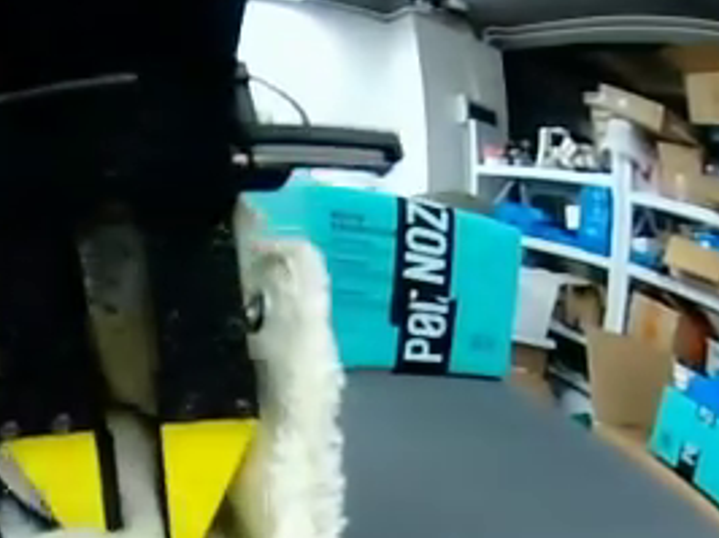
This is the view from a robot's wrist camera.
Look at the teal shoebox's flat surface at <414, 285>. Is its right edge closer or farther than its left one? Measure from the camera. Farther.
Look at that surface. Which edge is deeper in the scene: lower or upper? Lower.
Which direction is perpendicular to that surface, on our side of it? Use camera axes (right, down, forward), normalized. x=0.51, y=0.11, z=-0.85
